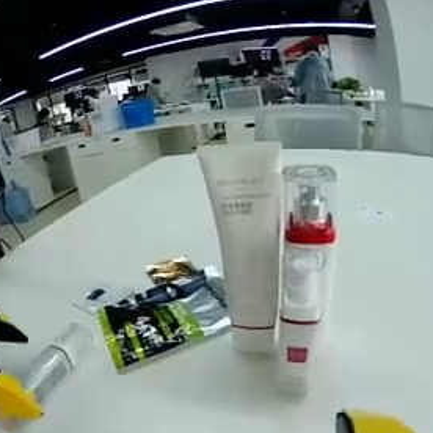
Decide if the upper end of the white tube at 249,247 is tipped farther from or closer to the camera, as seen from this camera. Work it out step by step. Ends: upper 238,141; lower 253,353
Axis, lower to upper (right, down, forward): [-0.11, -0.95, -0.30]
Result: Closer to the camera
